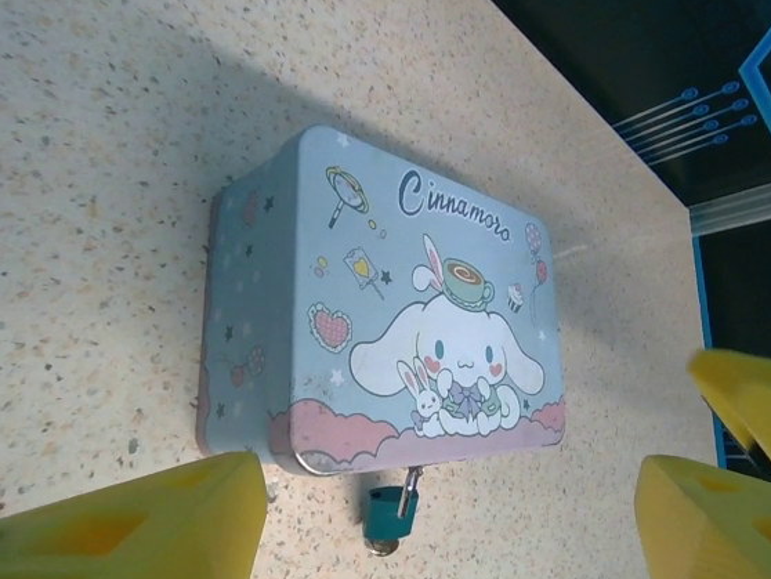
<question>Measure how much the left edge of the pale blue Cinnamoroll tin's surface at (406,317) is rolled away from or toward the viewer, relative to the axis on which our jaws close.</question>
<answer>49° toward</answer>
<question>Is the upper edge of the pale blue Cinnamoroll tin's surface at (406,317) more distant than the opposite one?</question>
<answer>yep</answer>
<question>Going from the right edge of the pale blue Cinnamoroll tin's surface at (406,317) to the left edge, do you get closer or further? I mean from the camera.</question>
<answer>closer</answer>
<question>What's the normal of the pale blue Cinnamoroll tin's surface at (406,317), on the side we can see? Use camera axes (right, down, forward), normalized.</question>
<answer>x=0.67, y=-0.18, z=-0.72</answer>
